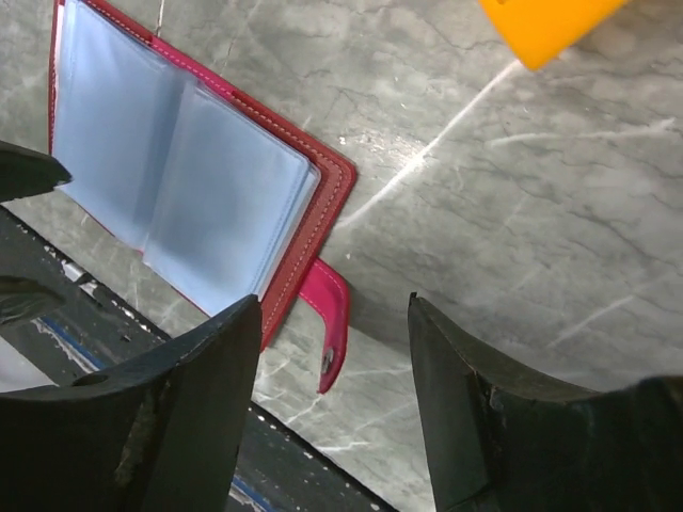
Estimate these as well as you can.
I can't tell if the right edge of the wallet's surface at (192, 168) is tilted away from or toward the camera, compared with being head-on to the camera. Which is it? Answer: toward
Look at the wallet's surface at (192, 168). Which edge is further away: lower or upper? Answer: the lower edge
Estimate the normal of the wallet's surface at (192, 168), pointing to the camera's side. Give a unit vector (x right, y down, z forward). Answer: [-0.45, 0.31, -0.84]
